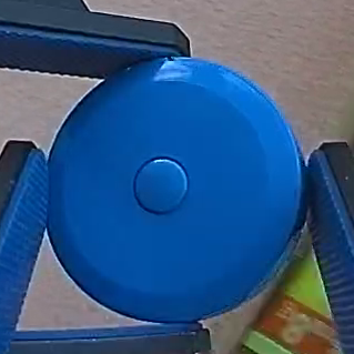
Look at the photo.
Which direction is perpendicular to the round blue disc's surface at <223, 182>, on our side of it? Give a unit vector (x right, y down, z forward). (-0.24, -0.09, -0.97)
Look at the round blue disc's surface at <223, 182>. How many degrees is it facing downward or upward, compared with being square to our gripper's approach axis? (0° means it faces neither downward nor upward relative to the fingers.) Upward by 36 degrees
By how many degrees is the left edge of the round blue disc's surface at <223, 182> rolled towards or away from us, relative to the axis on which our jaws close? Away from us by 15 degrees
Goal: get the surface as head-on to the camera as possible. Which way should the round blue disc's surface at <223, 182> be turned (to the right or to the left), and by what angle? Turn it to the right by 10 degrees
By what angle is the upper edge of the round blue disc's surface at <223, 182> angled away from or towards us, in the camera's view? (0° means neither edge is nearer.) Away from us by 5 degrees
